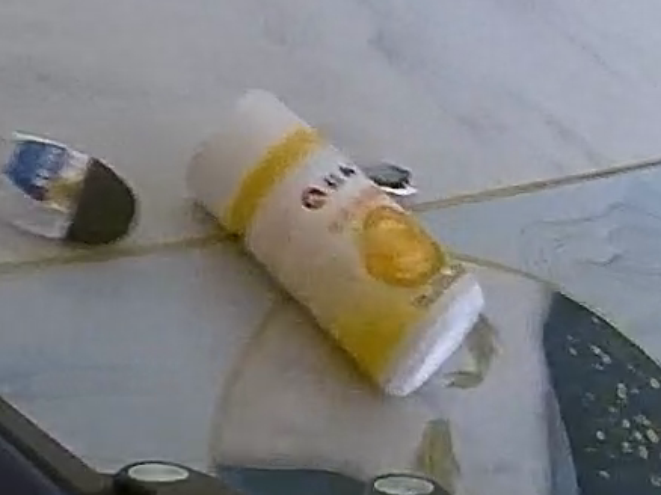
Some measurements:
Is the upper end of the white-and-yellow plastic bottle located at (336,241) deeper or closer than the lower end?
Deeper.
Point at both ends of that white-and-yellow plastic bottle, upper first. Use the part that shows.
(219,124) and (447,361)
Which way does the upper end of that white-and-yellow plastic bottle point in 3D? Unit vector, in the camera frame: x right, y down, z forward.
[-0.69, -0.67, 0.26]
